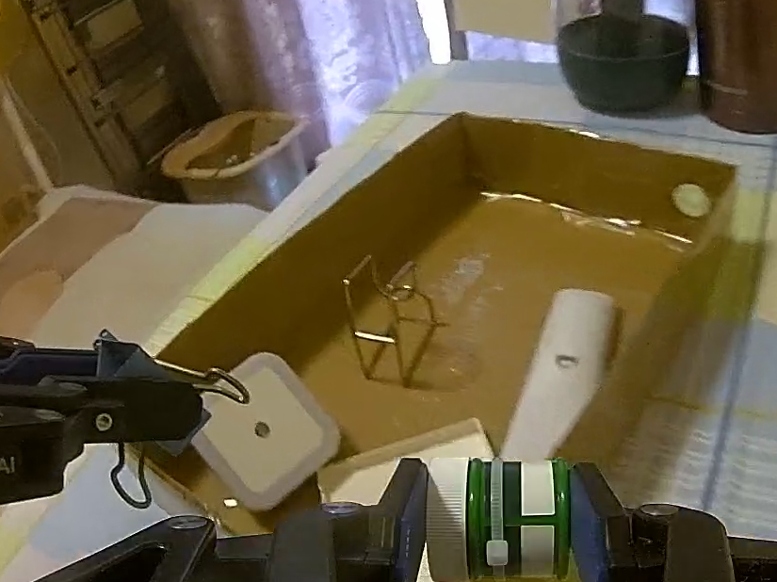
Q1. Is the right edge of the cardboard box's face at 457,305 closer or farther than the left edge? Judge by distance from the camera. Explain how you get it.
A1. Normal (right, down, forward): [-0.22, -0.76, -0.61]
Result: Closer.

